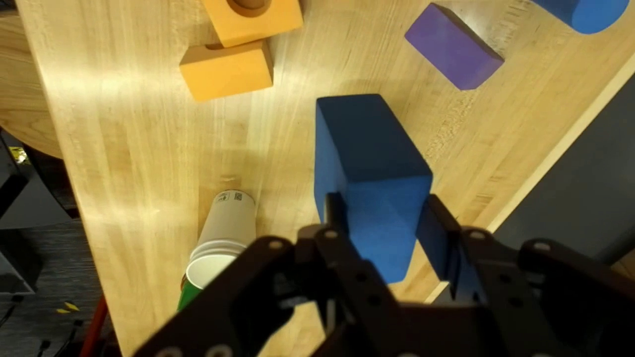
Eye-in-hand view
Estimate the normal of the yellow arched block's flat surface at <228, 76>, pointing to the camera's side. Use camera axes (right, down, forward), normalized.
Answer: [0.06, 0.67, -0.74]
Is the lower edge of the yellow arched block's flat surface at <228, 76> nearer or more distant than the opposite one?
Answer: more distant
